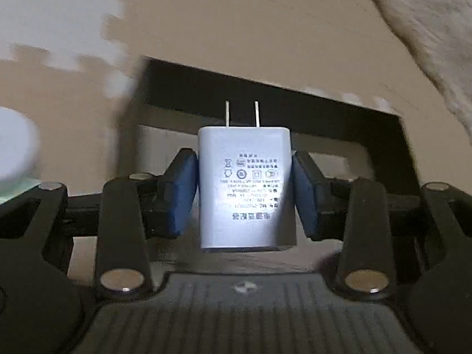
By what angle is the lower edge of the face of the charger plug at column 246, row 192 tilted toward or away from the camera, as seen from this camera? 6° toward.
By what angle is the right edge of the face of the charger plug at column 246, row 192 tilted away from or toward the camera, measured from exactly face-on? 4° away.
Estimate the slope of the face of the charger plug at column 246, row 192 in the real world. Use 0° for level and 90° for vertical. 29°.
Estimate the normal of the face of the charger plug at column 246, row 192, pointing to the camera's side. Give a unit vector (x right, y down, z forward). x=0.05, y=-0.14, z=-0.99
